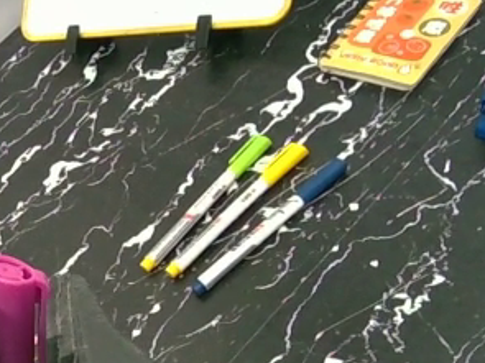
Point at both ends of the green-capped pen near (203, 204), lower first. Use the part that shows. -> (144, 269) and (265, 136)
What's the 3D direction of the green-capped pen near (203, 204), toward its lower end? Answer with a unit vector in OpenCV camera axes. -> x=-0.60, y=0.69, z=-0.39
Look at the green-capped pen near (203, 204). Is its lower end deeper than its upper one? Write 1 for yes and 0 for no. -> 0
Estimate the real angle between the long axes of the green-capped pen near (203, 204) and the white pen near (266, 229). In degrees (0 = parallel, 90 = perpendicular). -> 8°
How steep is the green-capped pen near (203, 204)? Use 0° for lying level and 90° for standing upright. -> 1°
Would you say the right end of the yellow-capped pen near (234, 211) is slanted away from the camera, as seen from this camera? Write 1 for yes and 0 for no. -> 1
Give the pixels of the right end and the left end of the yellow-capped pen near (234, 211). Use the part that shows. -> (302, 144) and (169, 274)
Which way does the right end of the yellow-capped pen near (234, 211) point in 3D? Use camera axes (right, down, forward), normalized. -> x=0.66, y=-0.66, z=0.36
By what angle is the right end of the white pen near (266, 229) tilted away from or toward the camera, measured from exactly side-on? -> away by 19°
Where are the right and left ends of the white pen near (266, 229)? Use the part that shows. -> (344, 161) and (192, 292)
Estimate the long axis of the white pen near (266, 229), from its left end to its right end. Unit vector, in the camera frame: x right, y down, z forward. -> x=0.71, y=-0.62, z=0.33
